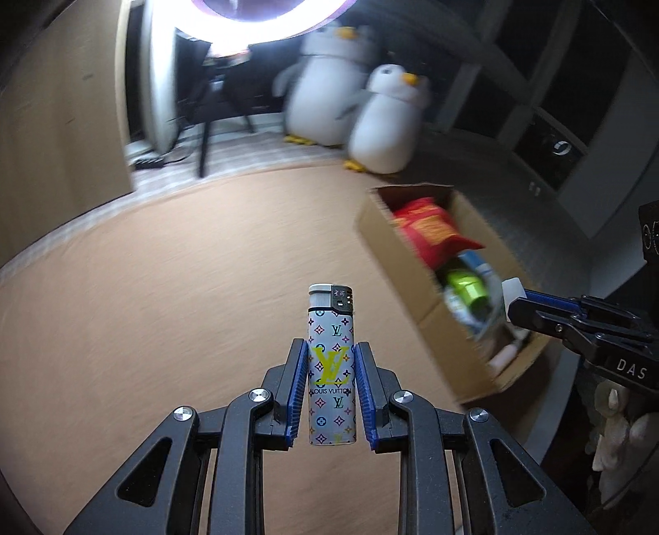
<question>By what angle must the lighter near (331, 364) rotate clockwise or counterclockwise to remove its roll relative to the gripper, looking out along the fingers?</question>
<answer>Turn it 2° clockwise.</answer>
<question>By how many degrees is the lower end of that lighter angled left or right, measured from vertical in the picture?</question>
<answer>2° right.</answer>
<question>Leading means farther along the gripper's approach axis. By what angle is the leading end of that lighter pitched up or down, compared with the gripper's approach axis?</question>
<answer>53° up.</answer>
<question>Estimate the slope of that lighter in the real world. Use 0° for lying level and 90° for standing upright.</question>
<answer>12°.</answer>
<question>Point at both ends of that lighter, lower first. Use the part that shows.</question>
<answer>(334, 444) and (329, 283)</answer>
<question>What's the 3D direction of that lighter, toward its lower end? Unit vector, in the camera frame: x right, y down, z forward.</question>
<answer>[0.03, 0.91, -0.42]</answer>
